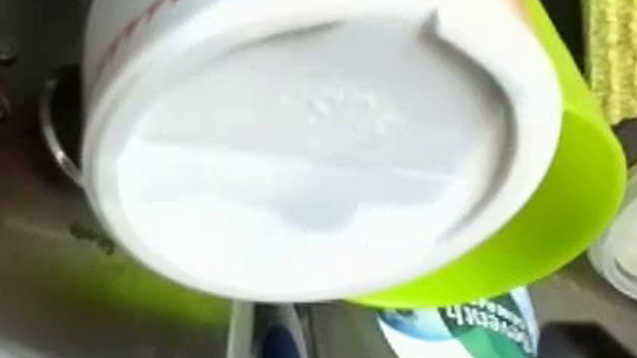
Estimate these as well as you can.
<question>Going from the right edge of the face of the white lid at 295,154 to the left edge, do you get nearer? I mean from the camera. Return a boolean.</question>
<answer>True</answer>
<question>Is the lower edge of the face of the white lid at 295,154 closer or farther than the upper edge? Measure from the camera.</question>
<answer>Farther.</answer>
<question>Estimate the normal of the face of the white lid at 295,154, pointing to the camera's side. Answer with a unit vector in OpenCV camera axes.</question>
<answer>[0.15, 0.68, -0.72]</answer>
